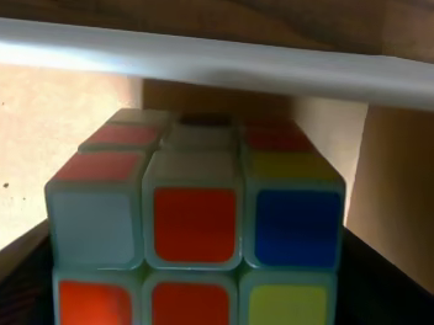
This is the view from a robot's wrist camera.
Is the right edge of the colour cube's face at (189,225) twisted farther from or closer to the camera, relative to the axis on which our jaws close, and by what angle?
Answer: Closer by 2°.
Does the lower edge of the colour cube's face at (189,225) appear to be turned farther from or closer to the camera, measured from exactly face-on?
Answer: Farther.
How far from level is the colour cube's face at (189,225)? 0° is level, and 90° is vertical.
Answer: 2°.
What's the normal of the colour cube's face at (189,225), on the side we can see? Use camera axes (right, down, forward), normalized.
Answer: [0.02, 0.29, -0.96]
